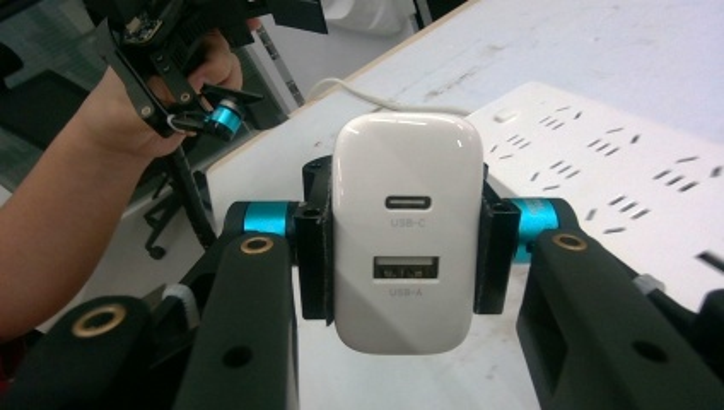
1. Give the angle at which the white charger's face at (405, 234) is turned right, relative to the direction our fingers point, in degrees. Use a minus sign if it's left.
-3
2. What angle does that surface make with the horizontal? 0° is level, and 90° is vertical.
62 degrees
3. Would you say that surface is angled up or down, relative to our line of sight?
down
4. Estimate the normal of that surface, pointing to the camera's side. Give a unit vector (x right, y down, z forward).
[-0.05, 0.15, -0.99]
